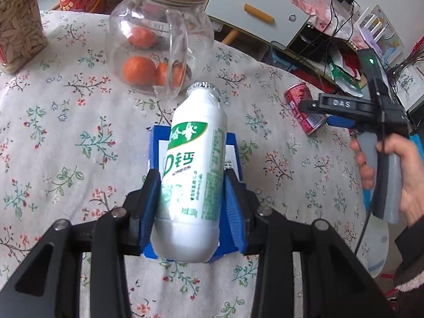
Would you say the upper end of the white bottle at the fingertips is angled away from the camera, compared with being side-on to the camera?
Yes.
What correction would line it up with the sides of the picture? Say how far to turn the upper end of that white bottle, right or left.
Turn it left by 7°.
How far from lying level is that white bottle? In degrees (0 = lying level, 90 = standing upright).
2°.
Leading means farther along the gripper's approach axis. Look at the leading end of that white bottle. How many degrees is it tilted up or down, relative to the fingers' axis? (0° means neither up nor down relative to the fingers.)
Up by 44°.
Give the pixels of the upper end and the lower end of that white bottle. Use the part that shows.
<203, 82> and <181, 261>
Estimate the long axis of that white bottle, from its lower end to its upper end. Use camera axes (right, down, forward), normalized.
(0.07, -0.93, 0.37)
